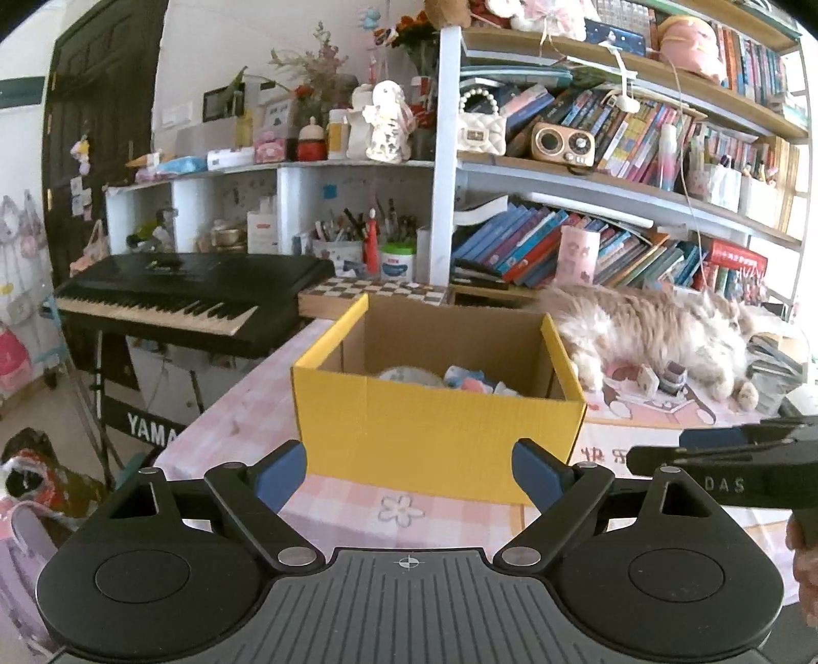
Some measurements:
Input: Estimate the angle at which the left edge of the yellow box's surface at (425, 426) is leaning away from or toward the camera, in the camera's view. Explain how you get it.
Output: Normal (right, down, forward): x=-0.18, y=0.38, z=-0.91
Result: Away from the camera by 10°
